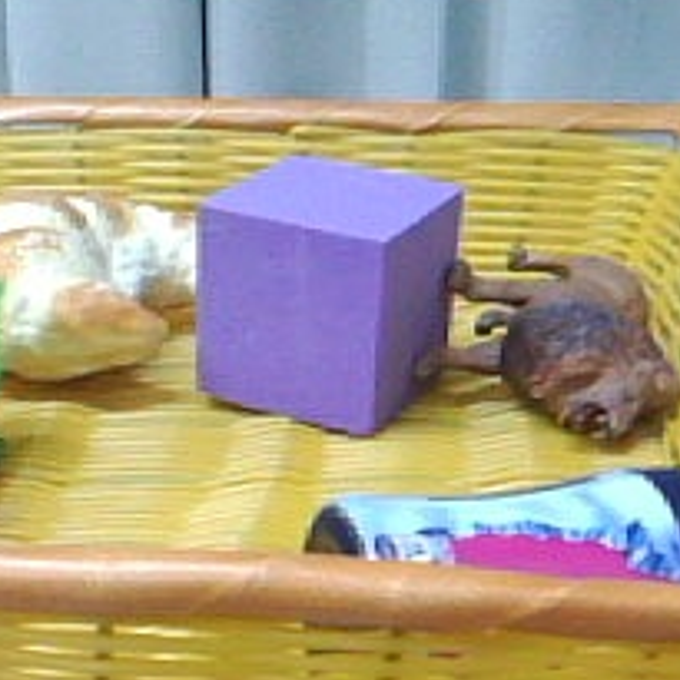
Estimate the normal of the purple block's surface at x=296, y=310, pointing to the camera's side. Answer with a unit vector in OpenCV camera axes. (-0.44, 0.35, -0.83)
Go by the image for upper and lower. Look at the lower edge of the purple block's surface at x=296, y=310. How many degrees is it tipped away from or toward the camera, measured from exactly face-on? away from the camera by 22°
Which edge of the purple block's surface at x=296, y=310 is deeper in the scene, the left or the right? the left edge
